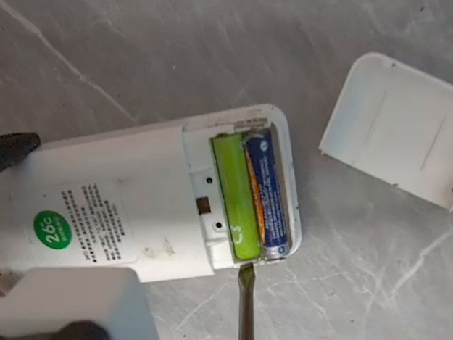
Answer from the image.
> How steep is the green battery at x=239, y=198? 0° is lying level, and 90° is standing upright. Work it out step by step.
Ends: upper x=227, y=134; lower x=250, y=259
Axis, lower to upper (right, down, forward): [-0.20, -0.96, -0.18]
Up: [-0.20, -0.04, -0.98]
Result: 15°.
